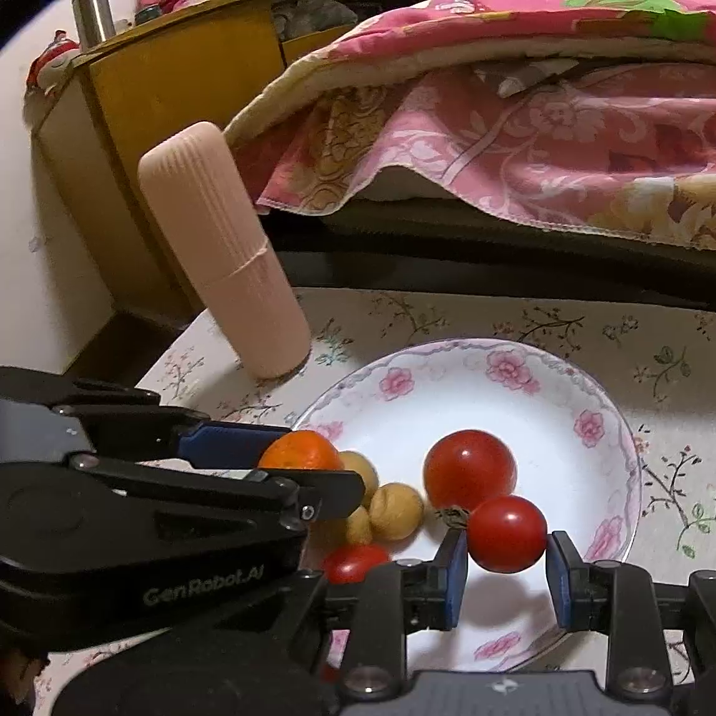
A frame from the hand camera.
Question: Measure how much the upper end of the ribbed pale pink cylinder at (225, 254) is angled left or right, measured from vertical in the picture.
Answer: left by 26°

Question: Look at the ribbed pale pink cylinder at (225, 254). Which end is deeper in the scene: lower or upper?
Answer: the lower end

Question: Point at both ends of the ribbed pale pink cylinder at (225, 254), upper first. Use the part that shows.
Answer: (174, 135) and (288, 372)

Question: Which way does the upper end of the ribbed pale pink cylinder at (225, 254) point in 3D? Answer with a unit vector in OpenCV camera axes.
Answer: x=-0.32, y=-0.72, z=-0.62

